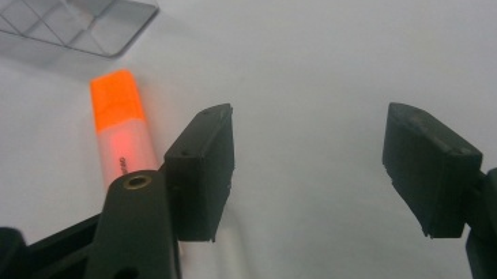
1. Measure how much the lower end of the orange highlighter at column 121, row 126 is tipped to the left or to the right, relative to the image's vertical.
Right by 13 degrees
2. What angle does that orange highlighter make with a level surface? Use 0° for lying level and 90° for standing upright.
1 degree
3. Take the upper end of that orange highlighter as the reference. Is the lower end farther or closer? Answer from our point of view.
Closer
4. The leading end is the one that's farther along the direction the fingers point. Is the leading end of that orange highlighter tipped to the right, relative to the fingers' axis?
No
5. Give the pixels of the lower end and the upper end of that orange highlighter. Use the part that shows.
column 134, row 180 and column 108, row 71
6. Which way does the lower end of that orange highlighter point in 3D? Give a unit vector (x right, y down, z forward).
x=0.38, y=0.78, z=-0.50
